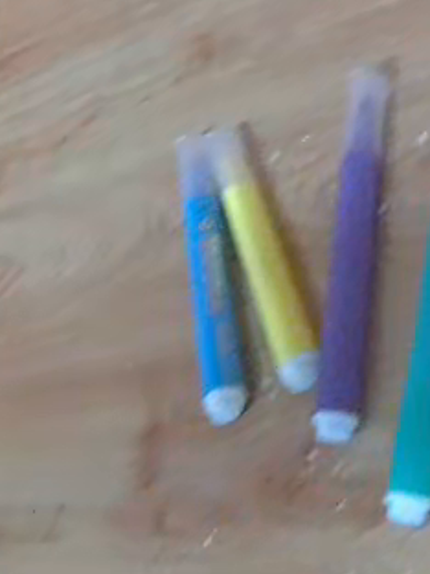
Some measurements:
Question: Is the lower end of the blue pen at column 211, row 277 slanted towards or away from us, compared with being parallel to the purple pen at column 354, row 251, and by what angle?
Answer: towards by 16°

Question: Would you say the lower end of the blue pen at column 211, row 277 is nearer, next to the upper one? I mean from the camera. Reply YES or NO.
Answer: YES

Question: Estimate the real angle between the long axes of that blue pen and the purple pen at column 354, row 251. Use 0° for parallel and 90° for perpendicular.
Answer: 21°

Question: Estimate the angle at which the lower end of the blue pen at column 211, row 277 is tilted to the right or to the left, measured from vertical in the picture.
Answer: right by 7°

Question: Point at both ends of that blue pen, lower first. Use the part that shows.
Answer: column 230, row 423 and column 193, row 136

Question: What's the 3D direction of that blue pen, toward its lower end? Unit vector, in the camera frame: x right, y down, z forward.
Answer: [0.12, 0.76, -0.64]

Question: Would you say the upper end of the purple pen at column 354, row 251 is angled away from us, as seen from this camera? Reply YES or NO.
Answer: YES

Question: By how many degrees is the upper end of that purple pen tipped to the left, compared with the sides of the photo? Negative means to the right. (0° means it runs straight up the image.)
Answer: -5

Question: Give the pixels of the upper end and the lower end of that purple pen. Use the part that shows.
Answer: column 371, row 66 and column 336, row 445

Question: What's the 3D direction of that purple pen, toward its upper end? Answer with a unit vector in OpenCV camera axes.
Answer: [0.14, -0.90, 0.41]

